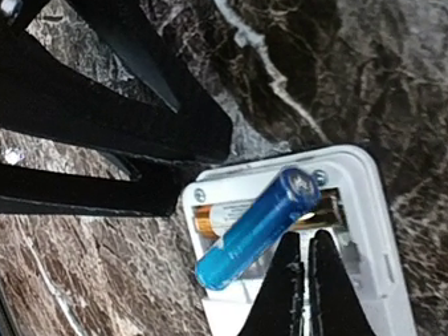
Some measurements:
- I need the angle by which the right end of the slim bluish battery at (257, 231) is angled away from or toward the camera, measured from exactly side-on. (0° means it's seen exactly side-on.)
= Toward by 28°
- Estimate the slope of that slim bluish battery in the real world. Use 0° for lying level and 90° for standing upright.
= 11°
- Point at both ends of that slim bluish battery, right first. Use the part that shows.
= (311, 176) and (201, 284)
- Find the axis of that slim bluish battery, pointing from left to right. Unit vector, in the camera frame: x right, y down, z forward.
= [0.60, -0.68, -0.41]
